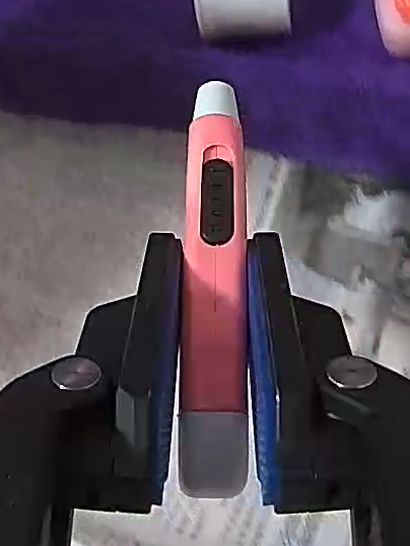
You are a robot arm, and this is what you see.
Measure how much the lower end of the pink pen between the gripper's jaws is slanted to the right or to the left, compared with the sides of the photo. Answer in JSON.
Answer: {"direction": "none", "degrees": 0}
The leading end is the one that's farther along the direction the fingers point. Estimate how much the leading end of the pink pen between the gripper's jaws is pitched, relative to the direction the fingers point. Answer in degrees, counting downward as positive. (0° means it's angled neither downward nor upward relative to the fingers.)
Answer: -38
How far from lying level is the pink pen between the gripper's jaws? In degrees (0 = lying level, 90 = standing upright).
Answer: 0°
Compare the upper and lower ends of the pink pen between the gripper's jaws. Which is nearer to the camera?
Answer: the lower end
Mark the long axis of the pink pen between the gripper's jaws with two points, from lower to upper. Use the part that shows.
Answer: x=213, y=497 and x=215, y=82
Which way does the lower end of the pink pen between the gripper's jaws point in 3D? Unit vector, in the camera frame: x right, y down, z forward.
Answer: x=-0.01, y=0.94, z=-0.35
